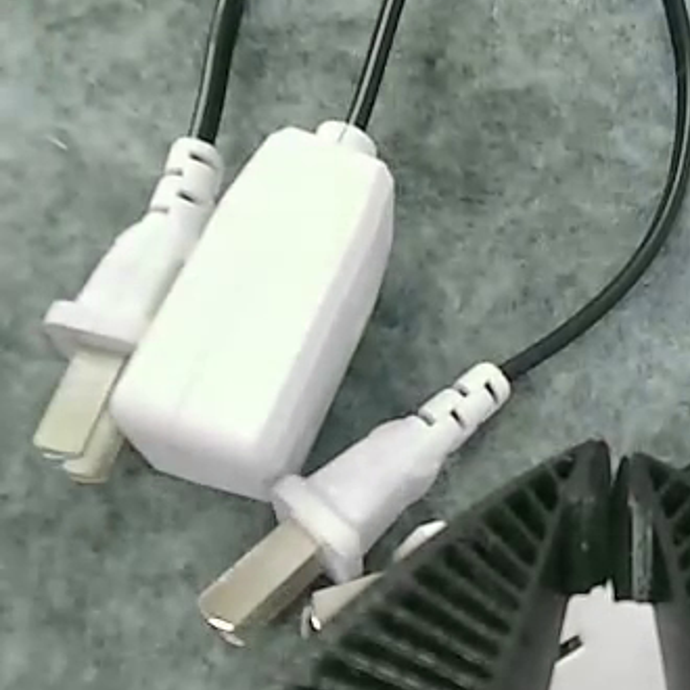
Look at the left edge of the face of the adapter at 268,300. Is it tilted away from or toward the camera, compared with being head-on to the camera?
away from the camera
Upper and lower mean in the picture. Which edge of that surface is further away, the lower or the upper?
the upper edge
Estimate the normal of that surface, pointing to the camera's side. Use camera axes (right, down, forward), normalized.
x=-0.11, y=-0.31, z=-0.94
